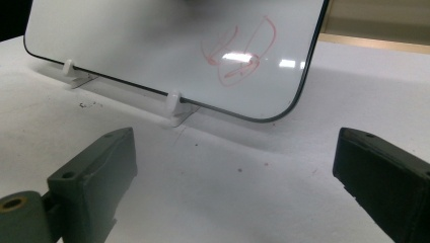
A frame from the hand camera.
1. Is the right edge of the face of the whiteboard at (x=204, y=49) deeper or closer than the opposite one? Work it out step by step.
Normal (right, down, forward): [-0.40, -0.05, -0.92]
Result: closer
